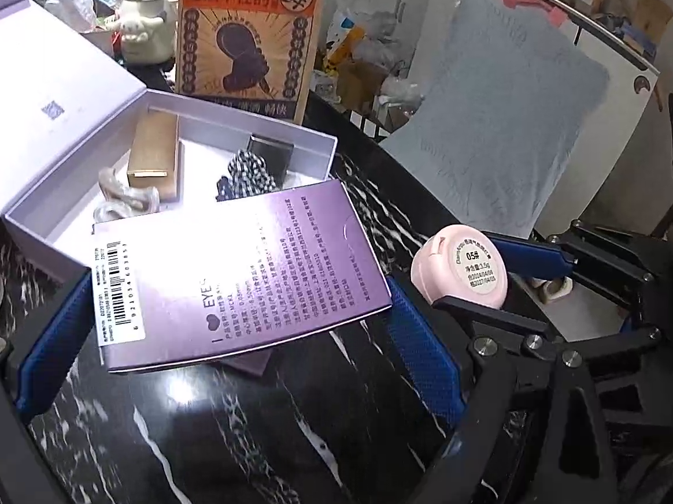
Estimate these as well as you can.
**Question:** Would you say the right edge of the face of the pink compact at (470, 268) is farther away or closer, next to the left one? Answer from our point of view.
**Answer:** farther away

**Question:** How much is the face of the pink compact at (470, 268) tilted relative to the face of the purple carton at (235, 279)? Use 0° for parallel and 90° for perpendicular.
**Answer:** 9 degrees

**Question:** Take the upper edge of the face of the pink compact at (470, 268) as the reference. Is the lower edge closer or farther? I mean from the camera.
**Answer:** closer

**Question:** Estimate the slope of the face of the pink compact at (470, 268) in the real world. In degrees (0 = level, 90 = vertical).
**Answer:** 11 degrees

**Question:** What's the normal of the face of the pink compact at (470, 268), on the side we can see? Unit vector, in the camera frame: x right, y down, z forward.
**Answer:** (0.38, -0.45, -0.81)

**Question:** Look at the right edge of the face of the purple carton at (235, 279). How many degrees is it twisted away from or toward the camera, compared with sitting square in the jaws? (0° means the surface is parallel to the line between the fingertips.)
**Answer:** away by 1 degree

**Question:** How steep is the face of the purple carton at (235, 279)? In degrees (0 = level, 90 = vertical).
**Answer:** 15 degrees

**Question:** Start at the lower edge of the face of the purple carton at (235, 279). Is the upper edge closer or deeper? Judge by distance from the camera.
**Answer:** deeper

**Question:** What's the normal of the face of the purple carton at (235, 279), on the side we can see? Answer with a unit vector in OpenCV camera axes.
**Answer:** (0.28, -0.36, -0.89)

